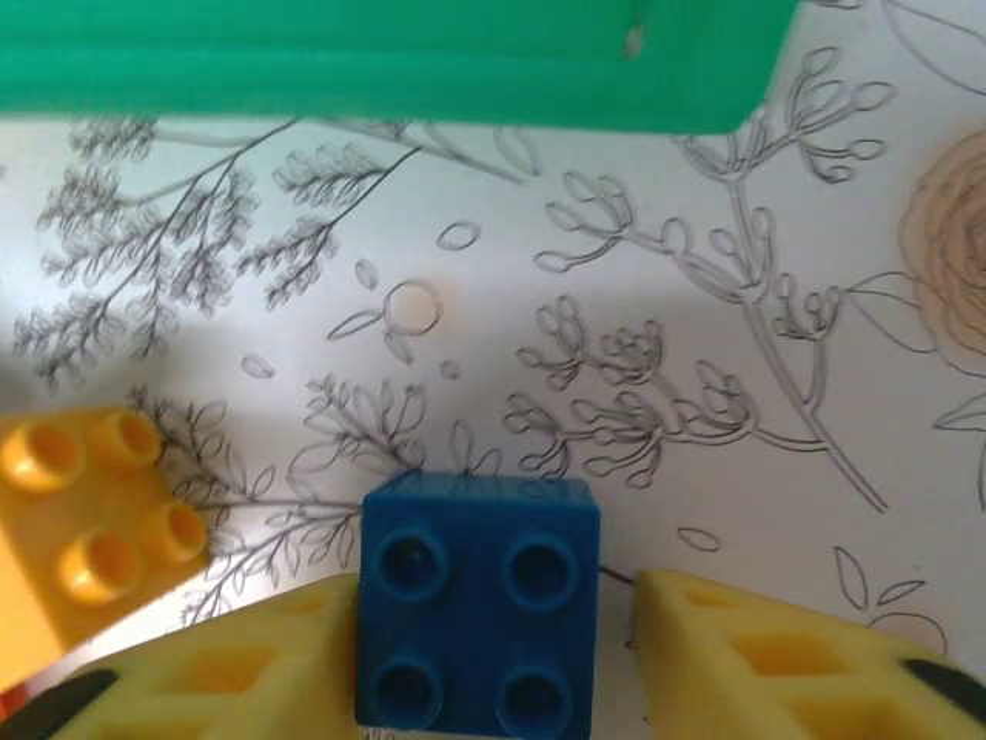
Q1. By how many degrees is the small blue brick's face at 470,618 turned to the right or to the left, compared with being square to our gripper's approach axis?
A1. to the left by 4°

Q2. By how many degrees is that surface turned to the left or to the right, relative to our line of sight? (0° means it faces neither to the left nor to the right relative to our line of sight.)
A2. to the left by 7°

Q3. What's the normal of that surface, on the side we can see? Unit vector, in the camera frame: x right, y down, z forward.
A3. [-0.08, 0.04, -1.00]

